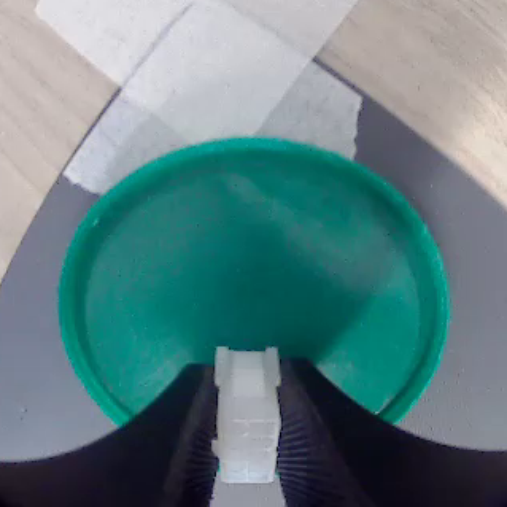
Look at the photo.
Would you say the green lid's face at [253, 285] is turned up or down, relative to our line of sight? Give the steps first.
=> Normal (right, down, forward): (-0.02, 0.13, -0.99)
Result: down
